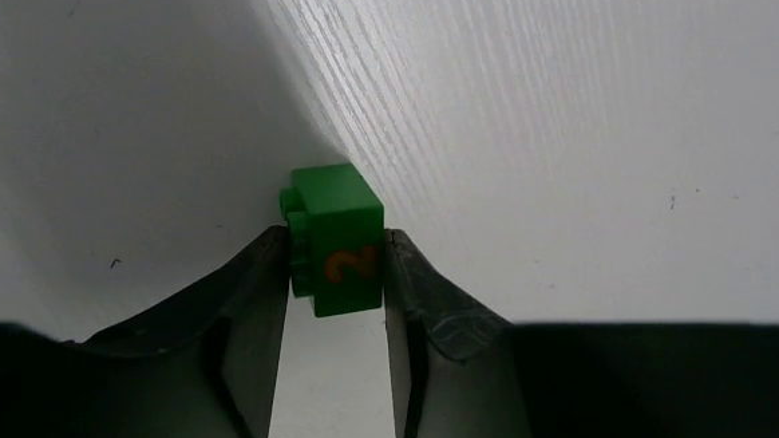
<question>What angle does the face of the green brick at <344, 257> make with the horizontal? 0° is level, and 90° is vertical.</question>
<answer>1 degree</answer>
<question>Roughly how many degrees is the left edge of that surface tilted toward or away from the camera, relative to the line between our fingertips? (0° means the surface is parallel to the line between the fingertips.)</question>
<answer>Toward by 17 degrees</answer>
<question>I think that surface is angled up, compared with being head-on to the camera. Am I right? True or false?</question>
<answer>False</answer>
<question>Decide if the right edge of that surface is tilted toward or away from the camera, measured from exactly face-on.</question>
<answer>Away</answer>
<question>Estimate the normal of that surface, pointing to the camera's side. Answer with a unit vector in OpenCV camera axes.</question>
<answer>x=0.33, y=0.41, z=-0.85</answer>
